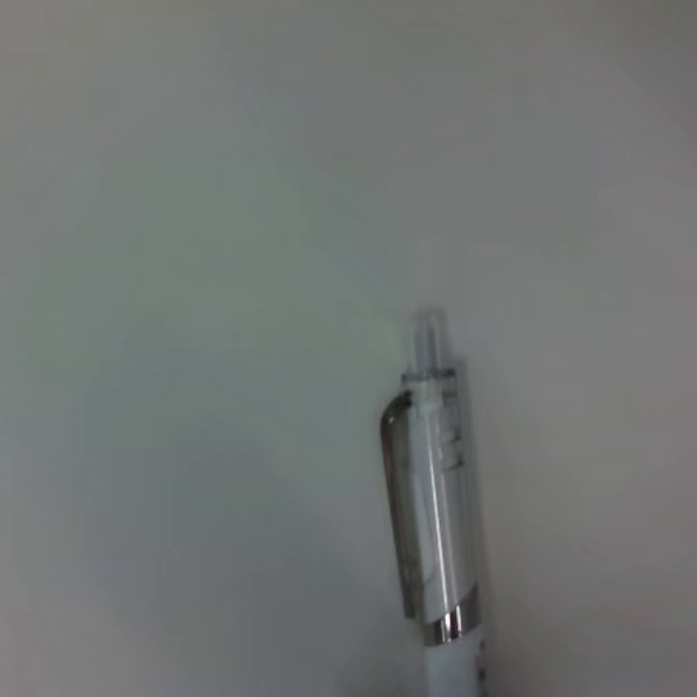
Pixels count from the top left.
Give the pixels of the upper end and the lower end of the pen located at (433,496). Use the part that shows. (419,312) and (448,696)
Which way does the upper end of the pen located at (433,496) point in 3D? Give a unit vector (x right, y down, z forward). (-0.06, -0.99, 0.08)
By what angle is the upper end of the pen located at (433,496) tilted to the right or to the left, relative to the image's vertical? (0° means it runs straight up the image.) Left by 4°.
